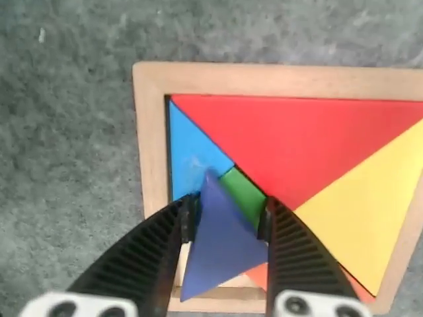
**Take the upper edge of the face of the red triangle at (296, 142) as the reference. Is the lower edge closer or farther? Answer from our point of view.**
Farther.

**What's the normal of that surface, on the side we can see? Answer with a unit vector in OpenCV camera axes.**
x=-0.01, y=0.40, z=-0.92

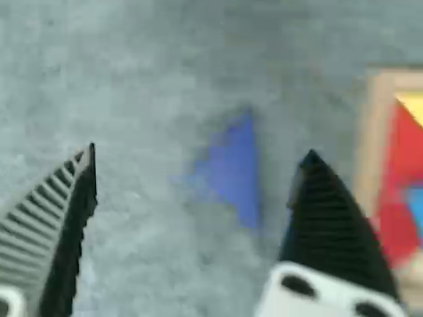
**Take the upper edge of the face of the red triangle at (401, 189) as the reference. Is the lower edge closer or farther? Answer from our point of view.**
Farther.

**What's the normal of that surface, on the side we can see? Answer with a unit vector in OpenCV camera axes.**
x=0.07, y=0.18, z=-0.98

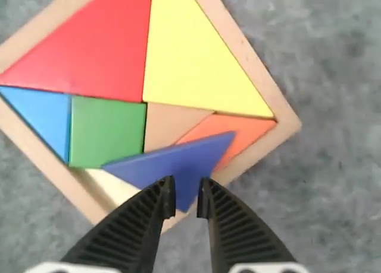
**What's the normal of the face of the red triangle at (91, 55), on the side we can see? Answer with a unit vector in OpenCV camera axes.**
x=0.09, y=0.16, z=-0.98

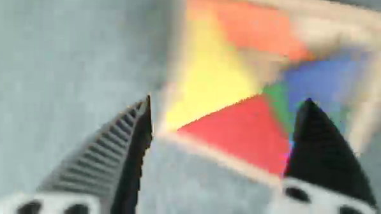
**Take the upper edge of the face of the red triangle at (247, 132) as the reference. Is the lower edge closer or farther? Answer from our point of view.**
Farther.

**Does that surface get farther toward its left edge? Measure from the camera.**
Yes.

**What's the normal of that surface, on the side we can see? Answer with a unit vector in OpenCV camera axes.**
x=-0.31, y=0.33, z=-0.89

